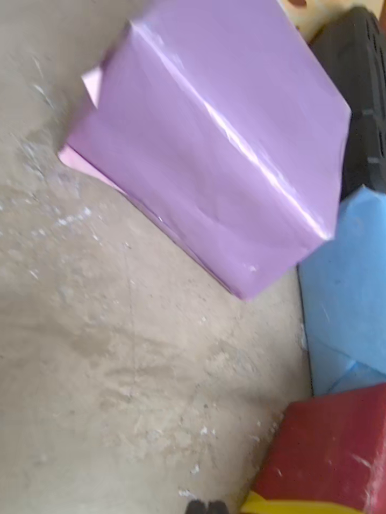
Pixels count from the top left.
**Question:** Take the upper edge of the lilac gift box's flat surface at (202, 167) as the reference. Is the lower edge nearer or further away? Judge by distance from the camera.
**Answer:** Further away

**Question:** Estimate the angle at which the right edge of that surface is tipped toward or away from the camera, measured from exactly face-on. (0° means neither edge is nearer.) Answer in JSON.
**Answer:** {"direction": "toward", "degrees": 19}

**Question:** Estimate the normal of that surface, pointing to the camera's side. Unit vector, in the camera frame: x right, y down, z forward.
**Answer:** x=-0.29, y=0.69, z=-0.66

